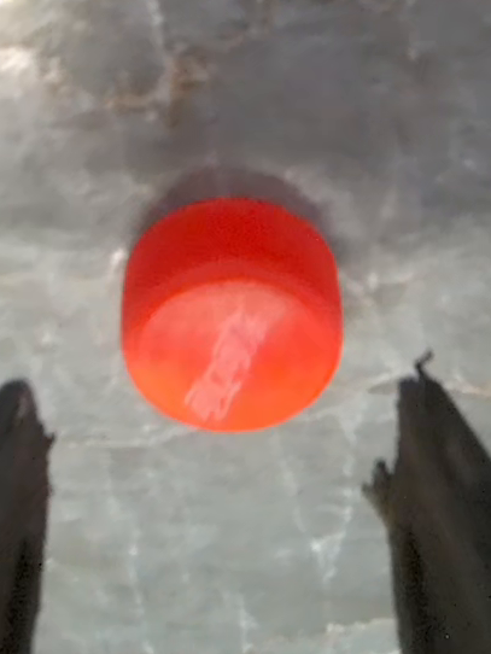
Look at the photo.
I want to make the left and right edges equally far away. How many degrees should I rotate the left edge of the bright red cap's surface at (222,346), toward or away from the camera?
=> Turn it 1° away from the camera.
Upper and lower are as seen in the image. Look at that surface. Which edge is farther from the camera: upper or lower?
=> Lower.
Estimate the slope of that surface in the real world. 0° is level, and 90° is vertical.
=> 7°.
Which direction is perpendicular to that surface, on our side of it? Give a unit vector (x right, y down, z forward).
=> [0.04, 0.65, -0.76]
